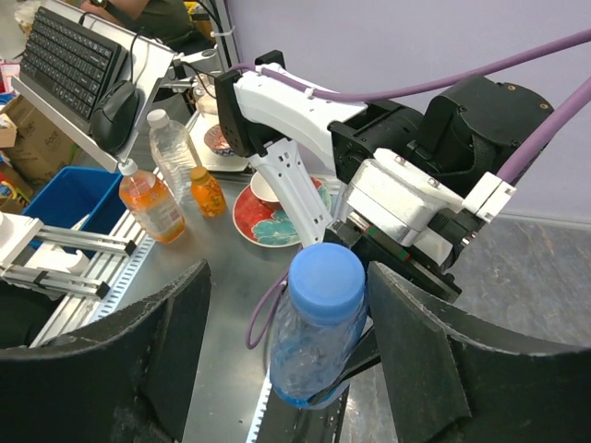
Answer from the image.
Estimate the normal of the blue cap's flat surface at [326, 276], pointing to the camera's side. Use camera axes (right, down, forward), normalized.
x=-0.04, y=-0.55, z=-0.84

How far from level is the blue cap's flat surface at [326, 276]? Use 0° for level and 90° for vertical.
7 deg

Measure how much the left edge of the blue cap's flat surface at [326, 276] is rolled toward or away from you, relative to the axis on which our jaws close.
2 deg away from me

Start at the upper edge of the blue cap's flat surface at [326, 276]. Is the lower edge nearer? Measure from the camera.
Yes

